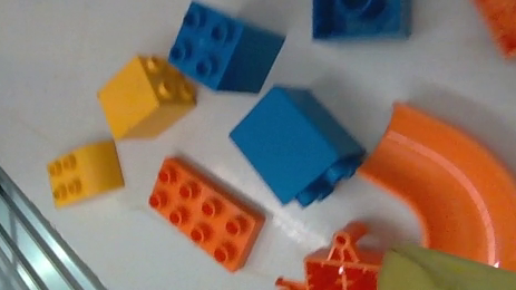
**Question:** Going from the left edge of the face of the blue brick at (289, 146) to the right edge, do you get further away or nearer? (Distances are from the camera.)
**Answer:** nearer

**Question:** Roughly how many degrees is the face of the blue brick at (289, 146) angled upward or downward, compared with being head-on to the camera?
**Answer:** 4 degrees down

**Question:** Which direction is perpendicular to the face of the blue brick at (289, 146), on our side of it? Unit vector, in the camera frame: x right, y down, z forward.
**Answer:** x=-0.48, y=0.05, z=-0.88

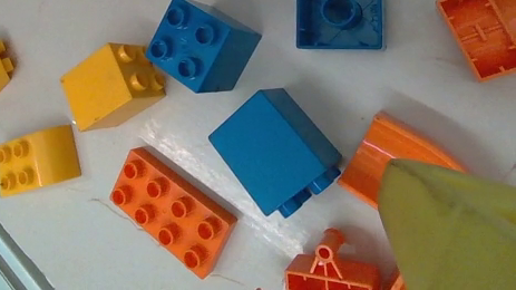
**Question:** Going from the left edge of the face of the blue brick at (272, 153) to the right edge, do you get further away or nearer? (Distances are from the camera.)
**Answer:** nearer

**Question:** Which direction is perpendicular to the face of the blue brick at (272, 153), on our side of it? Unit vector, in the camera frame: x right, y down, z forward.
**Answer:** x=-0.33, y=0.14, z=-0.93

